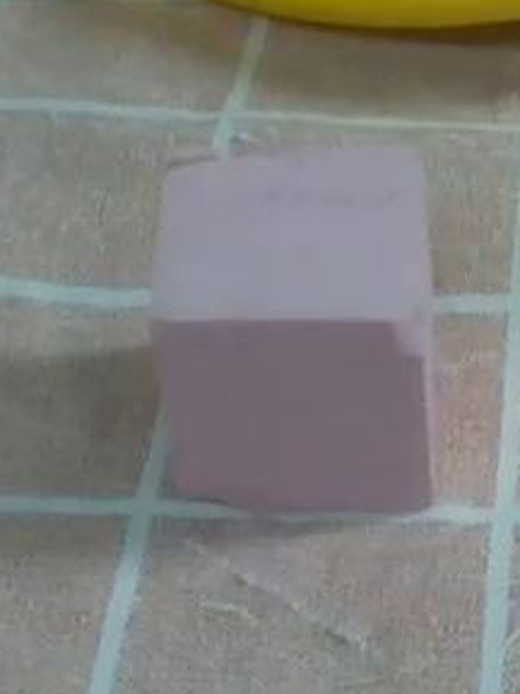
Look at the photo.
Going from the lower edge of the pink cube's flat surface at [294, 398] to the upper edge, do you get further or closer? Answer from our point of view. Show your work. Normal (right, down, forward): [-0.12, 0.69, -0.71]
Result: Closer.
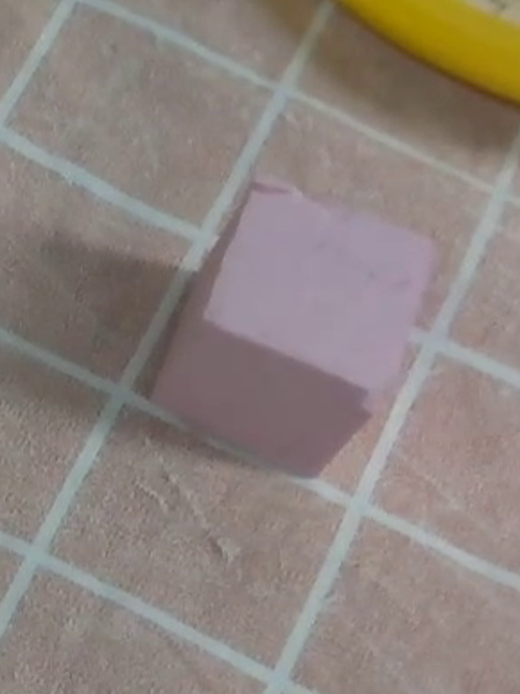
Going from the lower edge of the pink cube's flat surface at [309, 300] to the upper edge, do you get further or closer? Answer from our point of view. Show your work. Normal (right, down, forward): [0.32, -0.49, -0.81]
Result: Further.
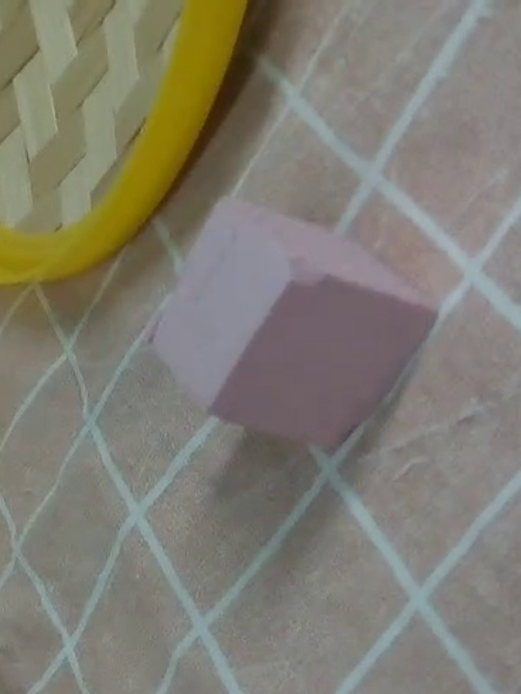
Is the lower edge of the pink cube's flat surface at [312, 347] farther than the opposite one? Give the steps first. Normal (right, down, forward): [0.38, 0.52, -0.77]
Result: Yes.
